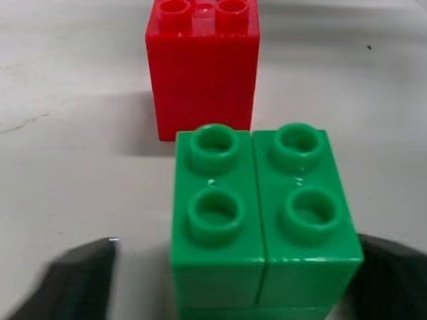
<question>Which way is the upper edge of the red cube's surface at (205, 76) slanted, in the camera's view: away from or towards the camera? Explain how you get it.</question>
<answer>Normal (right, down, forward): [0.02, 0.64, -0.77]
Result: towards the camera</answer>
